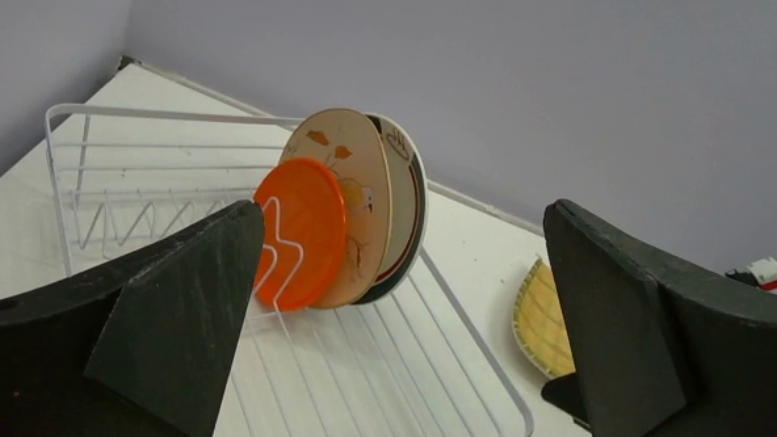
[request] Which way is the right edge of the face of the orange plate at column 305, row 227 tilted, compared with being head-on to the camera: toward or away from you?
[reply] Toward
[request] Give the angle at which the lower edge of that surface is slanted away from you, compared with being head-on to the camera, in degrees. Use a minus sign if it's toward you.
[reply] -8
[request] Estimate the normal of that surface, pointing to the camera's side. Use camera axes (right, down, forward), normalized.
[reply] (-0.51, -0.12, -0.85)
